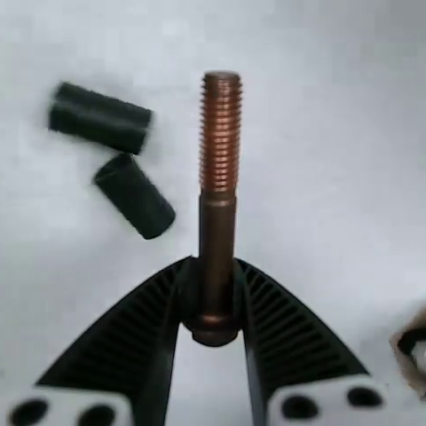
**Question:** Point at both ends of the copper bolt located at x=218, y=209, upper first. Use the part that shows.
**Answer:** x=222, y=71 and x=214, y=345

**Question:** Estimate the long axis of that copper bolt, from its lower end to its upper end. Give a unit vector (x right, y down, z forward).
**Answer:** x=0.03, y=-0.96, z=-0.28

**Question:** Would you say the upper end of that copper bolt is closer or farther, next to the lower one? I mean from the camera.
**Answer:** closer

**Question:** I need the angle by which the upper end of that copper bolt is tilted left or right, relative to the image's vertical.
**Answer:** 2 deg right

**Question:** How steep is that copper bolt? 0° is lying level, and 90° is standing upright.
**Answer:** 13 deg

